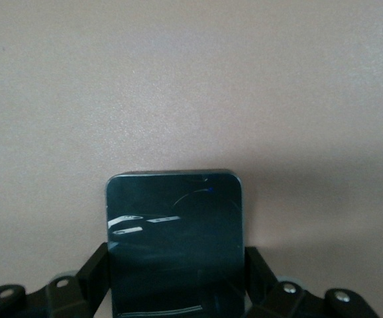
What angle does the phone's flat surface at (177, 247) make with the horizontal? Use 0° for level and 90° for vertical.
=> 6 deg
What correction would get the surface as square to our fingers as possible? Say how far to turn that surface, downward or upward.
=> Turn it down by 7 deg
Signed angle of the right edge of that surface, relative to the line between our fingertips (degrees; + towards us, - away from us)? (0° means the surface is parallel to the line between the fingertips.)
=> 0
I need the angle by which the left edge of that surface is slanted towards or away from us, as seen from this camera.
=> Away by 4 deg
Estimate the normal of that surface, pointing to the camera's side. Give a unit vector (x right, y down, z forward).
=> [-0.01, 0.00, -1.00]
